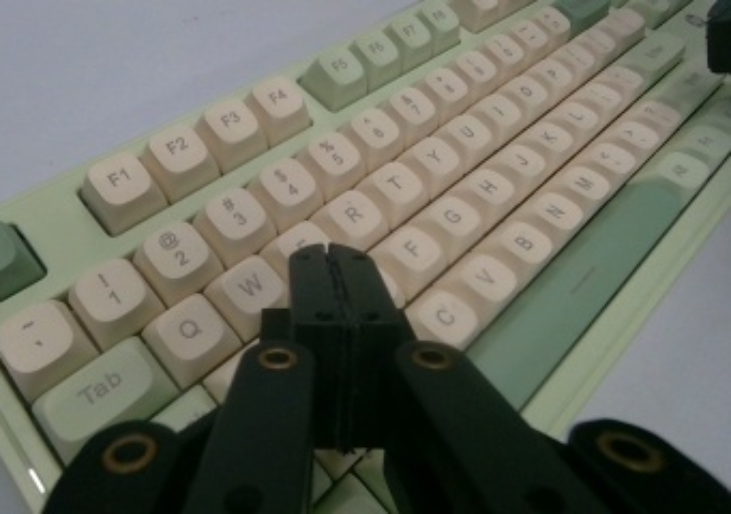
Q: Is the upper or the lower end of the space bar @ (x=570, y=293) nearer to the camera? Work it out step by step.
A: Ends: upper (x=664, y=187); lower (x=488, y=385)
Axis, lower to upper (right, down, forward): x=0.66, y=-0.53, z=0.53
Result: lower
